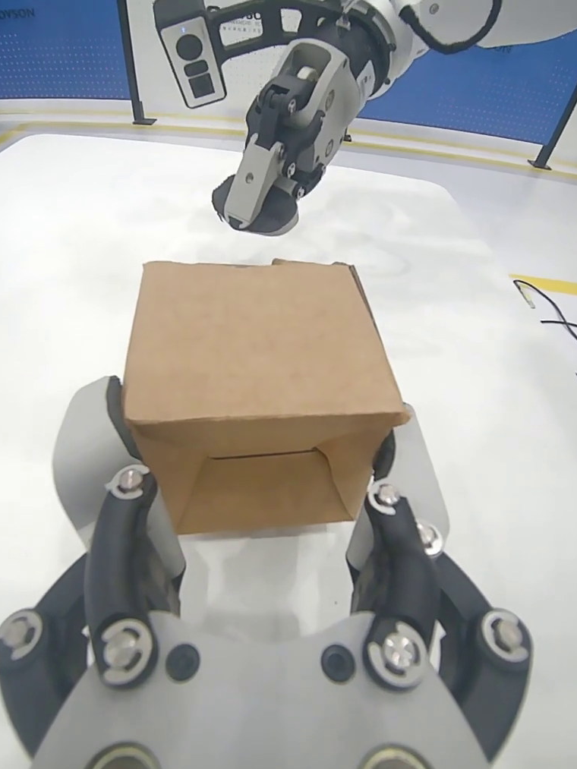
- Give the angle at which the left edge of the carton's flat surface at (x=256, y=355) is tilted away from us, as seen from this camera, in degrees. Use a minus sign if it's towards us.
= -2
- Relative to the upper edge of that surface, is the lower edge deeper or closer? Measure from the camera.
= Closer.
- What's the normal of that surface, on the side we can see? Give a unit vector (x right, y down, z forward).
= x=0.09, y=-0.67, z=-0.74
